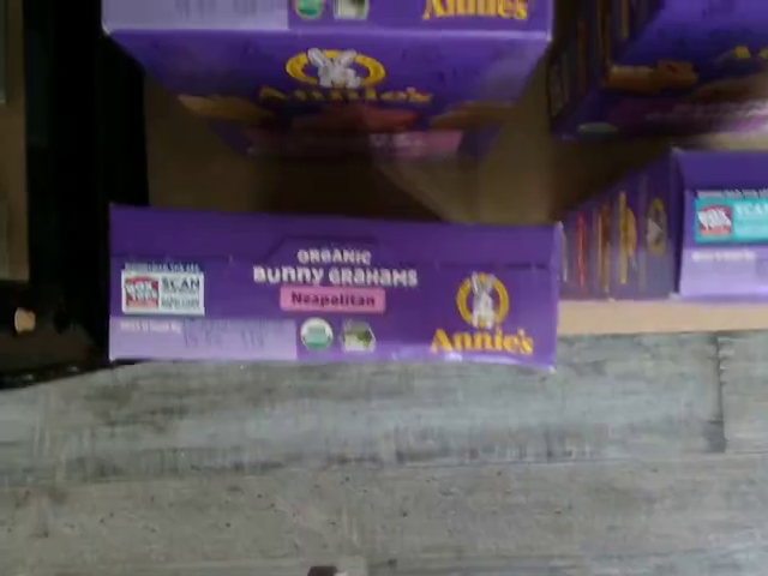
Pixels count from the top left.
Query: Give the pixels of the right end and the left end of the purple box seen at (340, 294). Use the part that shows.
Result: (559, 299) and (109, 288)
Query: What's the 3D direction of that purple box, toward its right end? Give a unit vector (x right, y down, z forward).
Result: [1.00, 0.02, -0.03]
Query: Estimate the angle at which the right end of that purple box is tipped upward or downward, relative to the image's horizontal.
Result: down by 1°
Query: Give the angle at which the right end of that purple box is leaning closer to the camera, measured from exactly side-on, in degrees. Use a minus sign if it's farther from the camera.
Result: 6
